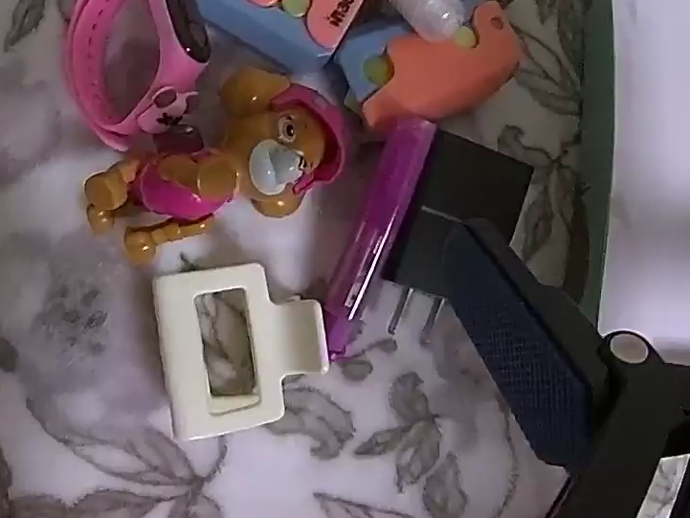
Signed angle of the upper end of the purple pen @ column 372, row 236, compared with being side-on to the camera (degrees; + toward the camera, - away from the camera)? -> 6
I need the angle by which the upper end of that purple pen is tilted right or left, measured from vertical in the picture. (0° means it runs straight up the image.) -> 22° right
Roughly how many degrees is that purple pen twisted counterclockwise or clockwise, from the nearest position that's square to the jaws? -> 22° clockwise
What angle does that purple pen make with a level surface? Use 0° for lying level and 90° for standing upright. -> 14°
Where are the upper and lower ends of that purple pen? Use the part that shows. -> column 417, row 117 and column 321, row 351
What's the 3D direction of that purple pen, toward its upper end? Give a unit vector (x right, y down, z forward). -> x=0.37, y=-0.92, z=-0.15
